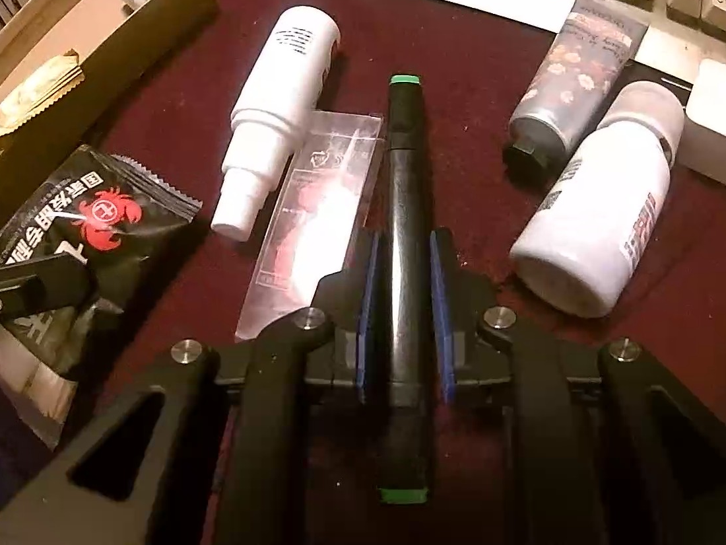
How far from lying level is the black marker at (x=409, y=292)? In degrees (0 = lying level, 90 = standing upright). 5 degrees.
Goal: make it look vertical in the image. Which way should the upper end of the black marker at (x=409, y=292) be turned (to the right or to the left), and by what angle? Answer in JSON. {"turn": "none", "degrees": 0}
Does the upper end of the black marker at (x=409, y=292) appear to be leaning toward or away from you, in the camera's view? Away.
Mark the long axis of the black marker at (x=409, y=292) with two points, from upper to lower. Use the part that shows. (x=408, y=74) and (x=409, y=504)
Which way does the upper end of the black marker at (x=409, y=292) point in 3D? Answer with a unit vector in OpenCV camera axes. x=0.05, y=-0.94, z=0.33
